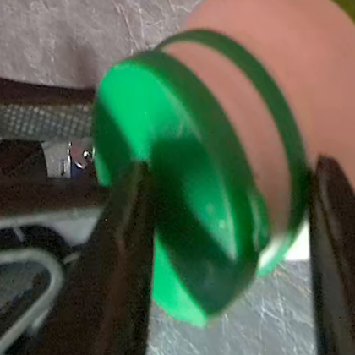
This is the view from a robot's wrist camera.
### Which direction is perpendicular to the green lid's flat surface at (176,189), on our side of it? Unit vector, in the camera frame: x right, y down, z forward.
(-0.73, 0.35, -0.58)

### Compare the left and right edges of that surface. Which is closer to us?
right

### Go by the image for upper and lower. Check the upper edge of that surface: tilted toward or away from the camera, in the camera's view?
toward

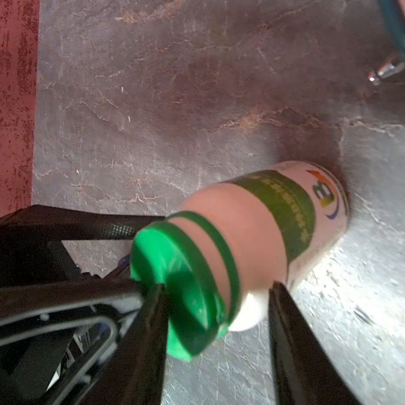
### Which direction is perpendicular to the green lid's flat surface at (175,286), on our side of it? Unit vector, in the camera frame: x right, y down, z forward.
(-0.61, 0.21, -0.76)

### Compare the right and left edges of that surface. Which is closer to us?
right

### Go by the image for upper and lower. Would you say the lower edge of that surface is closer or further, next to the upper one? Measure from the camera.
further

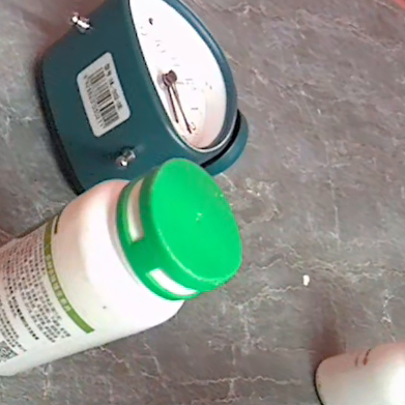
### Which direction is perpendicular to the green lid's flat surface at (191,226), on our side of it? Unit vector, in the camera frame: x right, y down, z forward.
(0.70, -0.36, -0.61)

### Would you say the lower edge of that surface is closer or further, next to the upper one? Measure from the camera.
closer

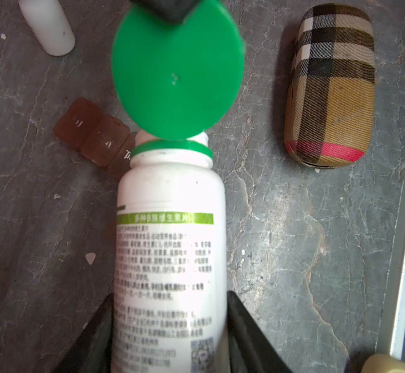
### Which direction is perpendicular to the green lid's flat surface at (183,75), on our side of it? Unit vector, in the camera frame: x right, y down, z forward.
(0.08, 0.63, -0.77)

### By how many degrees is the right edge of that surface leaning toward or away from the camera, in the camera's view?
1 deg away

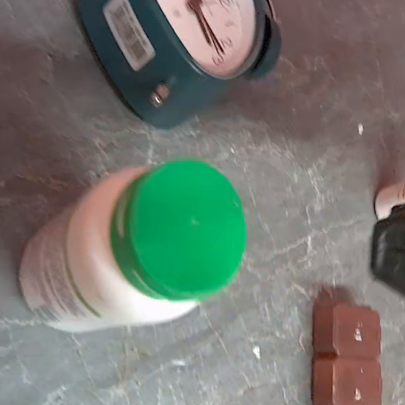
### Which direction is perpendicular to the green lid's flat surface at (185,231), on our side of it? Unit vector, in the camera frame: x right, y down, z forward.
(0.47, -0.19, -0.86)

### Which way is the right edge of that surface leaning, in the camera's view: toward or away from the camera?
away

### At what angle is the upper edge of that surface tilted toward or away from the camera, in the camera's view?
9 deg away

